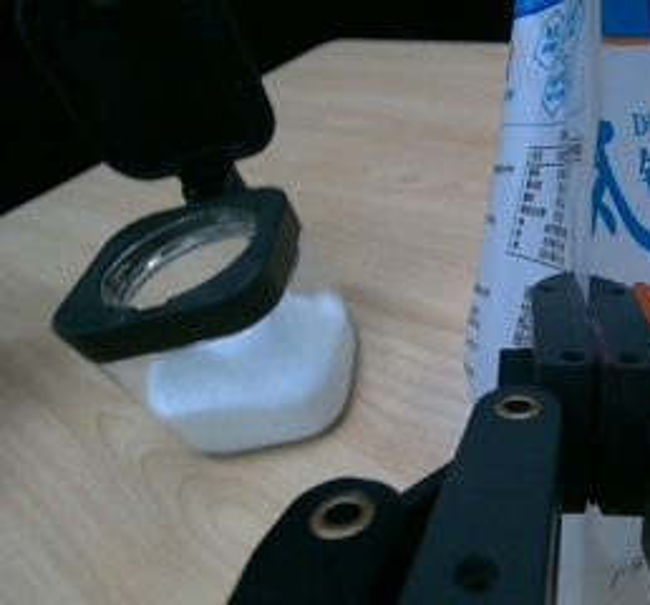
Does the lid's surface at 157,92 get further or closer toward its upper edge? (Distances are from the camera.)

closer

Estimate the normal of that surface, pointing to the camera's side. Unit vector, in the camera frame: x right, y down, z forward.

x=-0.02, y=0.59, z=-0.80

